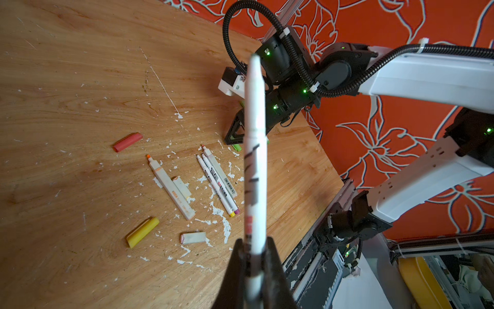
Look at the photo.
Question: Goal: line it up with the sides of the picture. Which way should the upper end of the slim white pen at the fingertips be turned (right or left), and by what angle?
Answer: 0 degrees

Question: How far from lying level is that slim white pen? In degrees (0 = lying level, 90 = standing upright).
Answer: 26 degrees

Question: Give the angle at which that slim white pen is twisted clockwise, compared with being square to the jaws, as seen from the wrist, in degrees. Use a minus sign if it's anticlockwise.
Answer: 0

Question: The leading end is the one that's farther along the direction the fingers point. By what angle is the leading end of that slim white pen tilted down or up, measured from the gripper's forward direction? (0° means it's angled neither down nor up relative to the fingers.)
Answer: 62 degrees up

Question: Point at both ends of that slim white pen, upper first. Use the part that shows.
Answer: column 254, row 54 and column 255, row 307

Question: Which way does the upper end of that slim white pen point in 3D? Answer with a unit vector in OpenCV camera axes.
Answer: [0.00, -1.00, -0.01]

